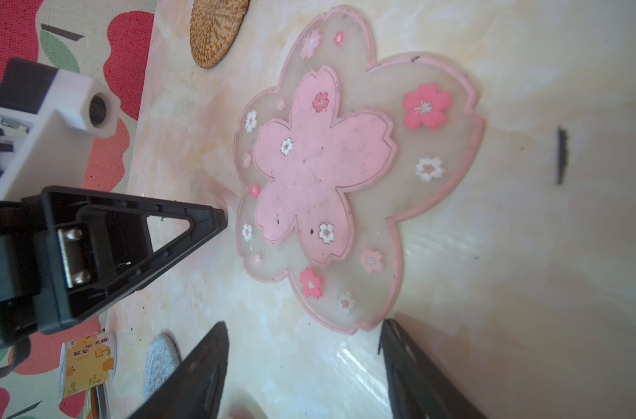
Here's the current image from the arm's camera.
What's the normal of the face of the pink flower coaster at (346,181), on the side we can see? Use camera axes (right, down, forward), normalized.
x=-0.61, y=-0.06, z=-0.79
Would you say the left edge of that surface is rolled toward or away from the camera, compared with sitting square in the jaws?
Away
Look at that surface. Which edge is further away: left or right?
Left
